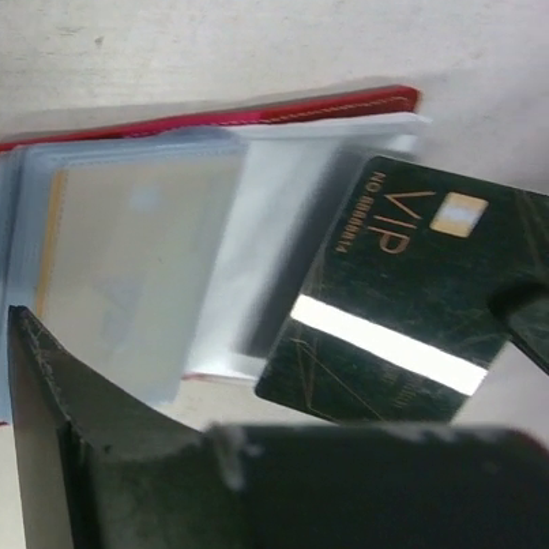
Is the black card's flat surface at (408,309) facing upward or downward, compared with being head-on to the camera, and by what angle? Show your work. Normal (right, down, forward): x=-0.09, y=0.22, z=-0.97
Result: 16° downward
